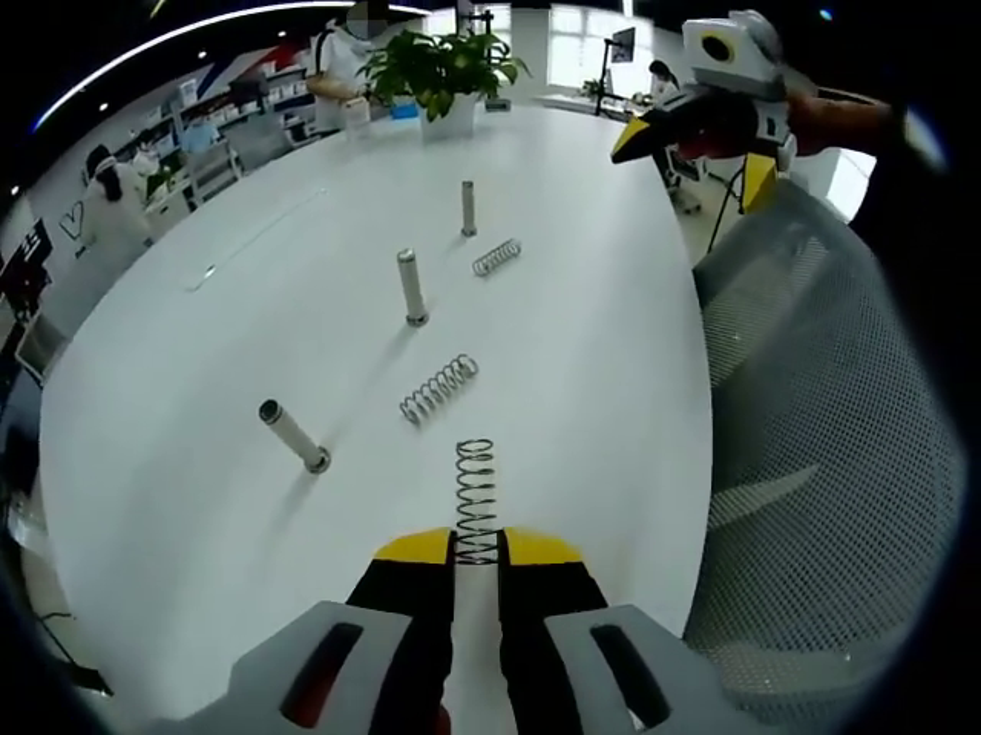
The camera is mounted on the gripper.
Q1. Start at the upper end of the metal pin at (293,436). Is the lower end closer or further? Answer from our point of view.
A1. further

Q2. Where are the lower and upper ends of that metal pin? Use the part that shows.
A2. (325,468) and (262,403)

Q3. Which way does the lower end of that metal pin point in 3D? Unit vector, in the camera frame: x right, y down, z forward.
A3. x=-0.03, y=0.62, z=0.78

